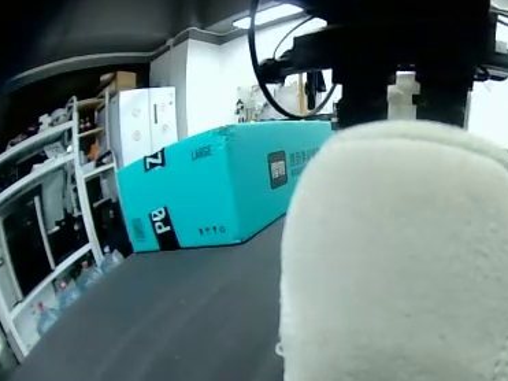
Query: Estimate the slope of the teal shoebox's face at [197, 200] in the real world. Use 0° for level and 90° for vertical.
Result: 89 deg
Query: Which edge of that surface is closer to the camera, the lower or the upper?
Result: upper
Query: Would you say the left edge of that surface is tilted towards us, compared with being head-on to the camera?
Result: nope
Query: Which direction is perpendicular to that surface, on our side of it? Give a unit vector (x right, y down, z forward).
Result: x=-0.51, y=0.24, z=-0.83
